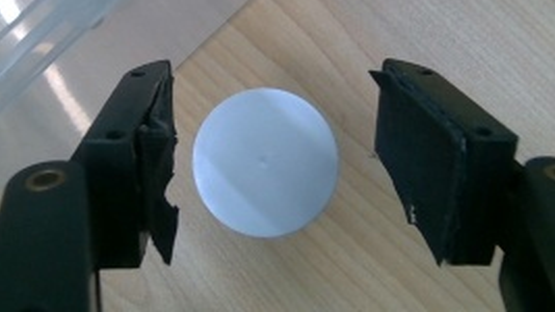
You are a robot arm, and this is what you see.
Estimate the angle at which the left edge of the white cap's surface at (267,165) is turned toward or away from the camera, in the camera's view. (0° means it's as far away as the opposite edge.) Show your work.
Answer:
Normal (right, down, forward): (-0.01, 0.04, -1.00)
Result: away from the camera by 2°
